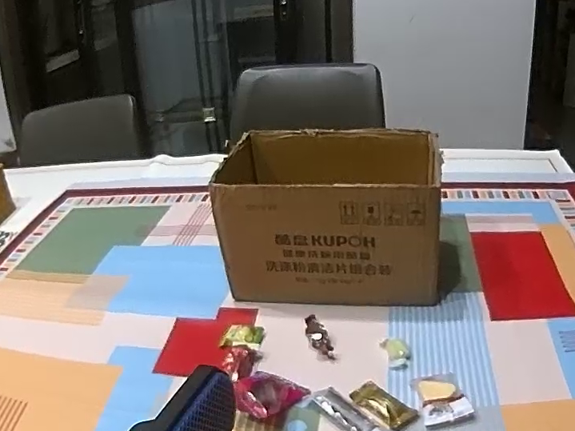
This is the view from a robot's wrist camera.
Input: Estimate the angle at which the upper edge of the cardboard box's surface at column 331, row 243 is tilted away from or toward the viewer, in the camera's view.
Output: toward the viewer by 35 degrees
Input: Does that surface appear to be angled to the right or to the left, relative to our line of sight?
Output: to the left
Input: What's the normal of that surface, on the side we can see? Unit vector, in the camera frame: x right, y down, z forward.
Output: x=-0.23, y=0.52, z=-0.82
